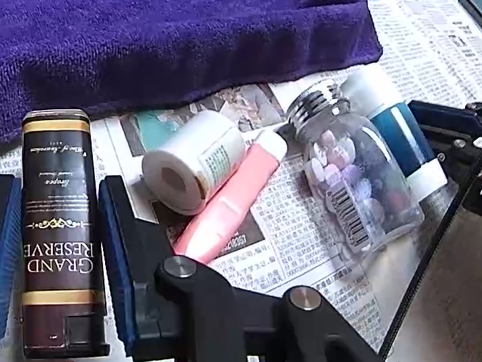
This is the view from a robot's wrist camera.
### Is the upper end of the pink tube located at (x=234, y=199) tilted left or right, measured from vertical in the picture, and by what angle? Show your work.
Ends: upper (x=278, y=134); lower (x=186, y=262)
Result: 36° right

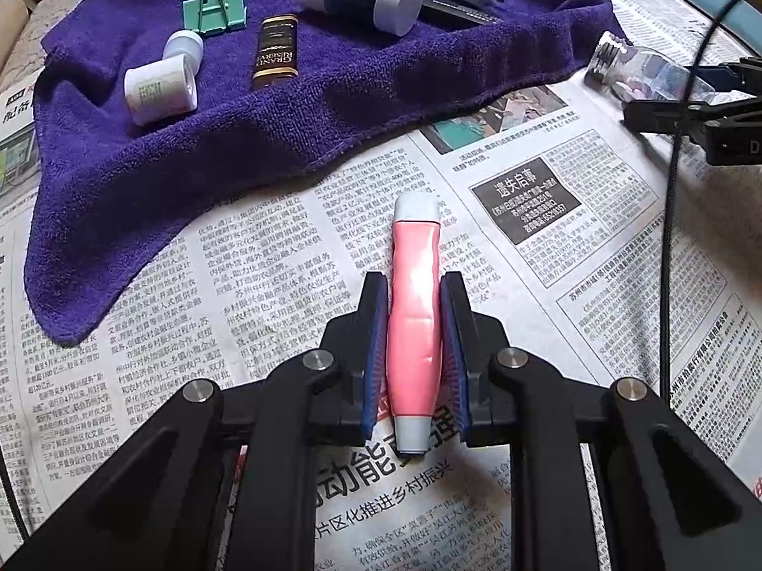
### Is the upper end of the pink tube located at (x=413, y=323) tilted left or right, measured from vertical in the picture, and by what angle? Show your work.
Ends: upper (x=416, y=191); lower (x=411, y=453)
Result: 1° right

